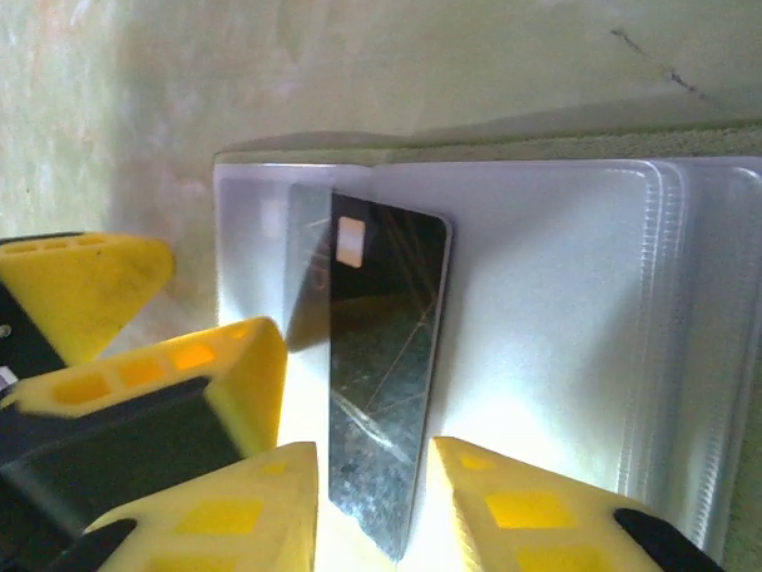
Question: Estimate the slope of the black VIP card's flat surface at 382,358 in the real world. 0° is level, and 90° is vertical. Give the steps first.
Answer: Normal (right, down, forward): [-0.65, 0.17, -0.74]
Up: [-0.63, 0.15, -0.76]
Result: 2°

